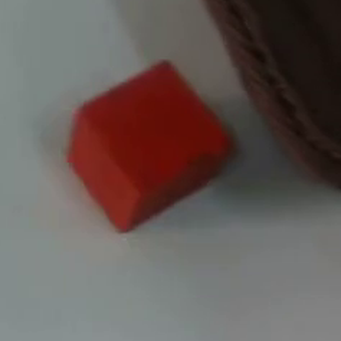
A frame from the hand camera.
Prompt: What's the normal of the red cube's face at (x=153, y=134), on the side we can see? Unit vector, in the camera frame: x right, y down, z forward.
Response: [0.18, -0.44, -0.88]

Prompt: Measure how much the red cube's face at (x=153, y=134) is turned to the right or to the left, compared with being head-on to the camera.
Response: right by 11 degrees

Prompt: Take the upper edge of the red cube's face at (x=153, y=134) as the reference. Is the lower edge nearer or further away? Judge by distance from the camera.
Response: nearer

